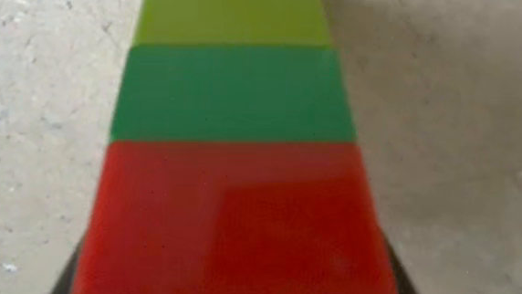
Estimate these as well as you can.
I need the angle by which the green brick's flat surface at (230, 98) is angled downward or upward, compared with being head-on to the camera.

49° upward

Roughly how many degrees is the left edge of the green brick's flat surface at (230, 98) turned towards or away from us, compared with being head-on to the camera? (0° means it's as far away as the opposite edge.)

1° towards us

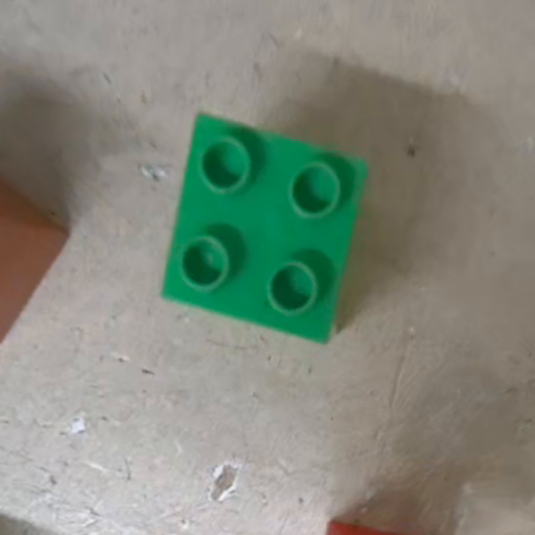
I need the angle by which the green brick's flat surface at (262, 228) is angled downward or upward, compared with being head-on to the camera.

7° upward

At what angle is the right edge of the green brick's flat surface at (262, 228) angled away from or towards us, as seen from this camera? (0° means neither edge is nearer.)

8° towards us

